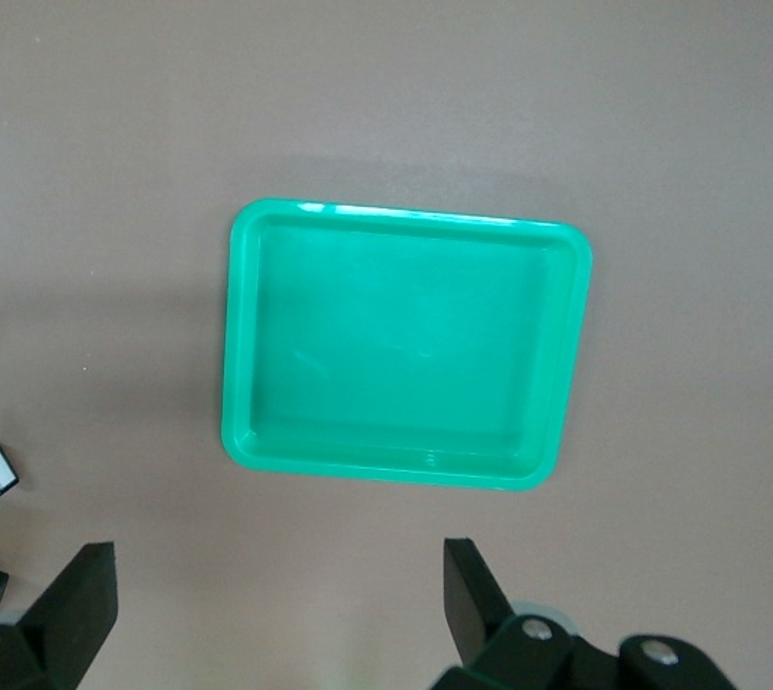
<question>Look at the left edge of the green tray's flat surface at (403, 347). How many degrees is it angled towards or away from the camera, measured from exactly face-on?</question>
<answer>Towards by 6 degrees</answer>
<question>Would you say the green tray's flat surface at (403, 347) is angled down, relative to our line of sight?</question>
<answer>Yes</answer>
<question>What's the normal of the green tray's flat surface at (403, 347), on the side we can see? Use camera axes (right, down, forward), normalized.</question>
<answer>[0.08, 0.21, -0.97]</answer>
